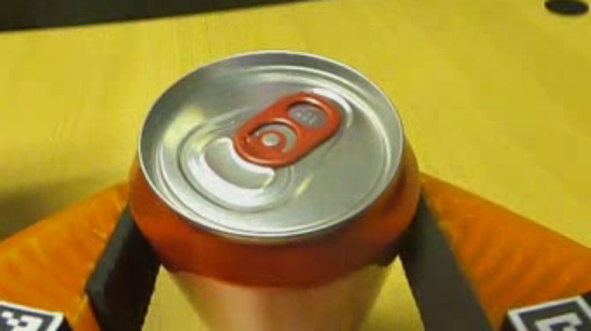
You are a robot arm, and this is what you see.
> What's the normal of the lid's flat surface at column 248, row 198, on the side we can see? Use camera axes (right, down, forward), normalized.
(-0.01, -0.38, -0.92)
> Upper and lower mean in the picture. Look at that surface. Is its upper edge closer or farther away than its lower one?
farther away
